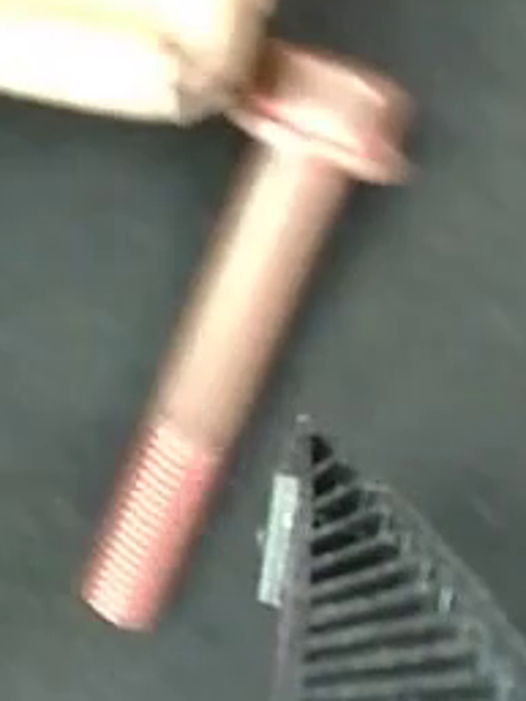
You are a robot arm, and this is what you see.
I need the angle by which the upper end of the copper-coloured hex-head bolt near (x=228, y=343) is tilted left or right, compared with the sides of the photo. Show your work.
Ends: upper (x=347, y=62); lower (x=111, y=622)
Result: right by 23 degrees
